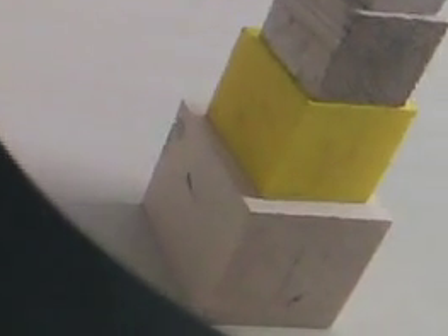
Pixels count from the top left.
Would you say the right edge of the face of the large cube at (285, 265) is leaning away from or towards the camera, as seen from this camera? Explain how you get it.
Normal (right, down, forward): (0.37, 0.68, -0.63)
Result: Away from the camera.
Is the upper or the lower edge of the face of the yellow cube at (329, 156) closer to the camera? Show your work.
Normal (right, down, forward): (0.37, 0.68, -0.63)
Result: The upper edge.
